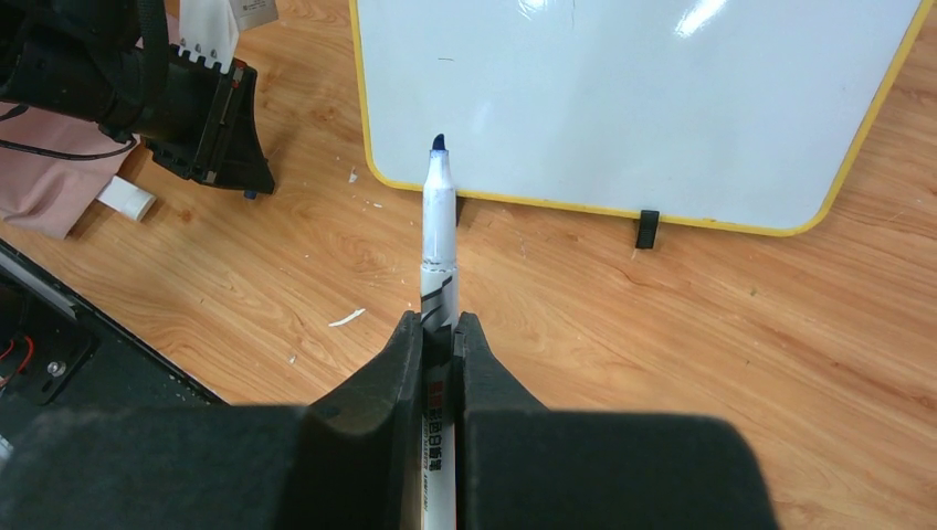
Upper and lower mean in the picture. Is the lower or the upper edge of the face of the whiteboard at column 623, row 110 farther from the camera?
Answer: the lower edge
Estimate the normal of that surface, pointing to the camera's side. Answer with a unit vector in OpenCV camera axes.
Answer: (-0.25, 0.55, -0.80)
